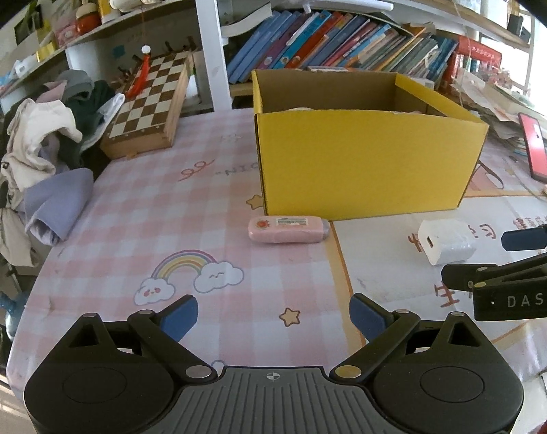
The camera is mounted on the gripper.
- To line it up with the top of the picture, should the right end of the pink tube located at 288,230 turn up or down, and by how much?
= Turn it down by 1 degree.
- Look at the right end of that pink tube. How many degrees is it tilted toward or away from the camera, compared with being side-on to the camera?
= Away from the camera by 6 degrees.
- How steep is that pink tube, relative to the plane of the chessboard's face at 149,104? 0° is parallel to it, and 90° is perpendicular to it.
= 4 degrees.
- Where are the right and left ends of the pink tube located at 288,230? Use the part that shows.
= 329,229 and 248,230
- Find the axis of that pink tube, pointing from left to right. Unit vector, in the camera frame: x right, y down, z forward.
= (1.00, -0.01, 0.04)
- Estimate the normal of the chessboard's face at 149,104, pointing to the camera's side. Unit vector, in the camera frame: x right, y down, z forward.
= (-0.04, -0.37, -0.93)
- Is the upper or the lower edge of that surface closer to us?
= The lower edge.
